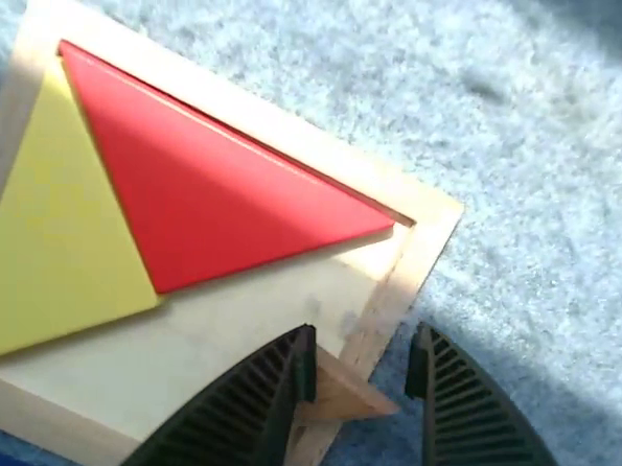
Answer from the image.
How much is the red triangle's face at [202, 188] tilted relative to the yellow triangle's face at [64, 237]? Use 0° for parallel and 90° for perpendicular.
1°
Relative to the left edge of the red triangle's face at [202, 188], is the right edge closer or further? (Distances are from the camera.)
closer
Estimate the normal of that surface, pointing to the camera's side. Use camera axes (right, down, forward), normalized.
[-0.08, 0.15, -0.99]
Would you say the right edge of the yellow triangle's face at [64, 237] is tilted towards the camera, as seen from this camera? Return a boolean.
true
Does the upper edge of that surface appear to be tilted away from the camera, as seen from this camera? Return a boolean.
false
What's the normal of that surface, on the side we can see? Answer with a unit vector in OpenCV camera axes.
[-0.09, 0.16, -0.98]
